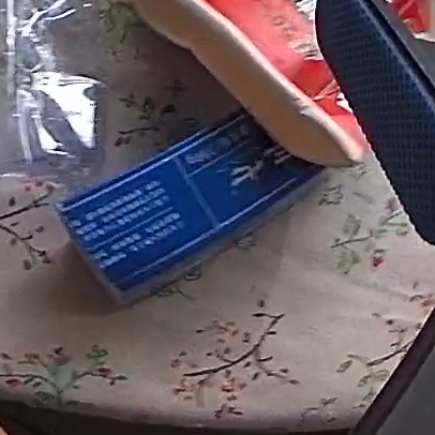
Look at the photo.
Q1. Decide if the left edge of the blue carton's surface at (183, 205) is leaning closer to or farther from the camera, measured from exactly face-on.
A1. Closer

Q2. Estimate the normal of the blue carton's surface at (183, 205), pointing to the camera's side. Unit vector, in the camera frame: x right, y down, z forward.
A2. (0.31, -0.14, -0.94)

